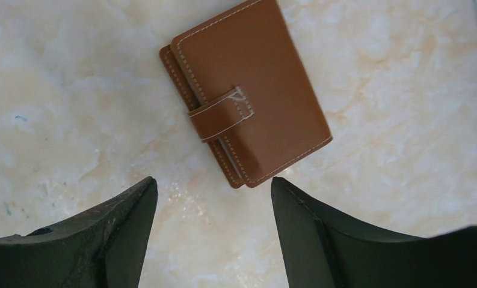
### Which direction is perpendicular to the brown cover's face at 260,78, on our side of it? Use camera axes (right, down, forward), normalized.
x=0.28, y=0.15, z=-0.95

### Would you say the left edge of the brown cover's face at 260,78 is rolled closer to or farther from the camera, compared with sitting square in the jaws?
closer

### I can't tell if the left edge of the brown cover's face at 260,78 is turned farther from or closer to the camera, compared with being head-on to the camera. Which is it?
closer

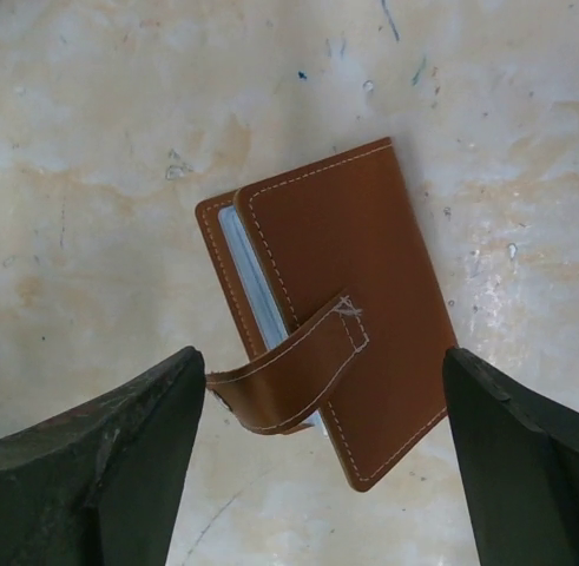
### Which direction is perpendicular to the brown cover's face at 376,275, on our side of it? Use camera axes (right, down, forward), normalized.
x=0.59, y=-0.14, z=-0.79

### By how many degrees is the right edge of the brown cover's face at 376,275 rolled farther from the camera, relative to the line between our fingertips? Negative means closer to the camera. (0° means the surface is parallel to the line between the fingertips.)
41

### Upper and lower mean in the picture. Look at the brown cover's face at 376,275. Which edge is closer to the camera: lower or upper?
lower

